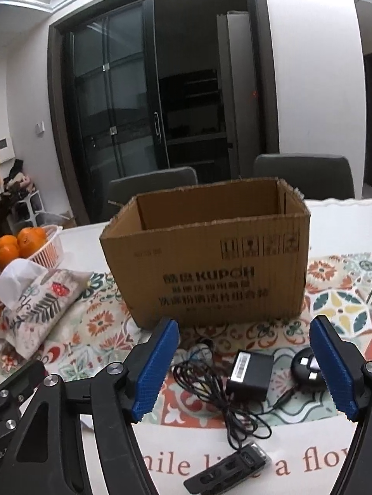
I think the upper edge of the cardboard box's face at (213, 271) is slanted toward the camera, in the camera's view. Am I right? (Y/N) Y
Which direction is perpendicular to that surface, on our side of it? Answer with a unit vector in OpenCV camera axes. (-0.14, 0.53, -0.84)
